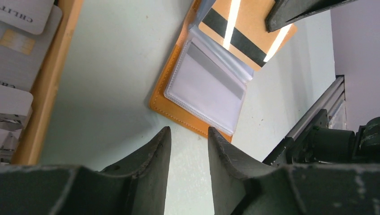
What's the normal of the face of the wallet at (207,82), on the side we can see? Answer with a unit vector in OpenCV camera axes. x=0.64, y=0.06, z=-0.77
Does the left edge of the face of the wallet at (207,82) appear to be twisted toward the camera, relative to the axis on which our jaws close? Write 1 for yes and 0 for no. 1
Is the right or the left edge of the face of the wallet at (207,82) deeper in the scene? Right.
